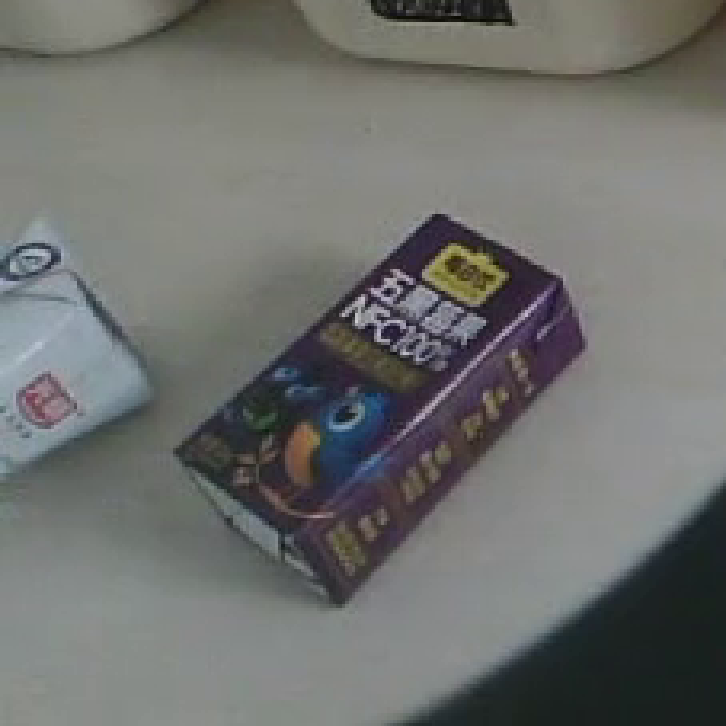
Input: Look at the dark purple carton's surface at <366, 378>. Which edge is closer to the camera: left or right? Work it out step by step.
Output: Normal (right, down, forward): [-0.36, -0.65, -0.68]
Result: right
